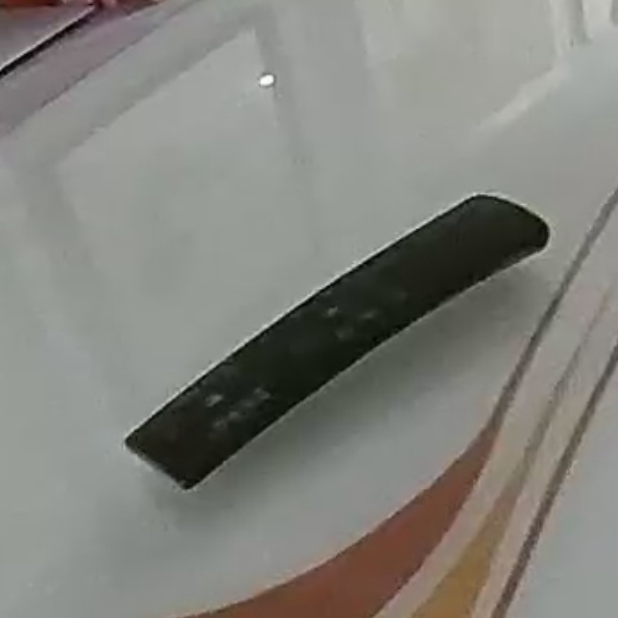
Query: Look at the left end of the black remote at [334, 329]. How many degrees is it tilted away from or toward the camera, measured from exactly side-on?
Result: toward by 28 degrees
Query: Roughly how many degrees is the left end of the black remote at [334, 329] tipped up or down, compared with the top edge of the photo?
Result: down by 35 degrees
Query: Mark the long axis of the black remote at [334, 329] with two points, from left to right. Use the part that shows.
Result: [143, 469] and [530, 200]
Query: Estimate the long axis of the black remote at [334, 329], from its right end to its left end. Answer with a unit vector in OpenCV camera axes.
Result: (-0.72, 0.52, -0.46)
